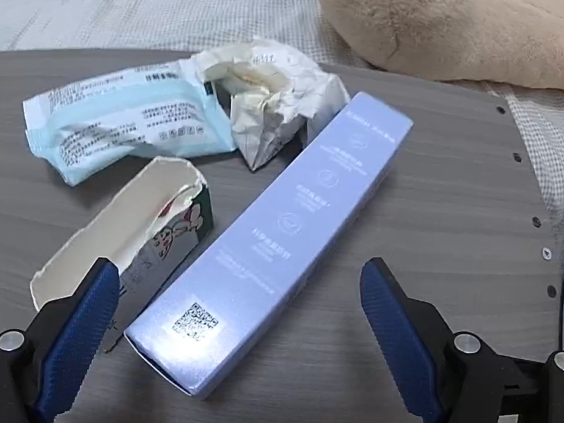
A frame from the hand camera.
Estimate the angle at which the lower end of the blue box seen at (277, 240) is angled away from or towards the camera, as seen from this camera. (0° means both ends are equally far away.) 28 degrees towards.
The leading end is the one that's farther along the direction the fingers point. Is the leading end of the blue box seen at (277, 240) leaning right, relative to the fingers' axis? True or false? True.
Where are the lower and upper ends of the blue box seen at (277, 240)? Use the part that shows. (155, 369) and (390, 103)
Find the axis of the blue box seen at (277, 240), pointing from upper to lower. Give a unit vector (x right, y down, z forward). [-0.60, 0.67, -0.44]
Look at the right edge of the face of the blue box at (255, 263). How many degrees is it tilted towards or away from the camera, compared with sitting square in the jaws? 2 degrees away.
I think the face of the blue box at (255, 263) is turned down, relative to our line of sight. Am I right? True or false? False.
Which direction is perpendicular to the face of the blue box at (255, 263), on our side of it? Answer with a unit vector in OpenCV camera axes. [0.13, -0.46, -0.88]
